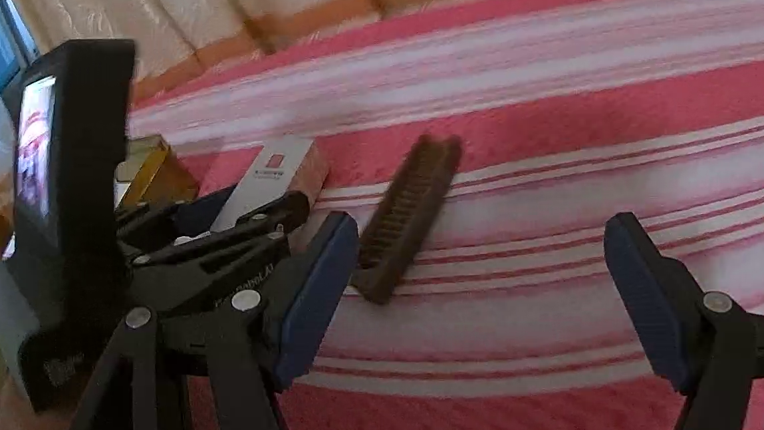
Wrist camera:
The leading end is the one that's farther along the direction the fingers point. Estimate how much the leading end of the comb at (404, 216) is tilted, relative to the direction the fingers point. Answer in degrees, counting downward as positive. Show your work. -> Ends: upper (444, 131); lower (366, 300)
Axis, lower to upper (right, down, forward): (0.41, -0.79, 0.45)
Fingers: (0.22, -0.49, 0.84)
Result: -27
